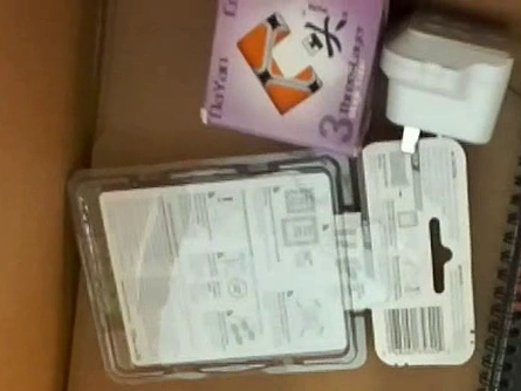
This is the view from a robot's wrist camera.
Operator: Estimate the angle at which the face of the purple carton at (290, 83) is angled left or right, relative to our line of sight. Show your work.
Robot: Normal (right, down, forward): (-0.17, 0.08, -0.98)
Result: left by 8 deg
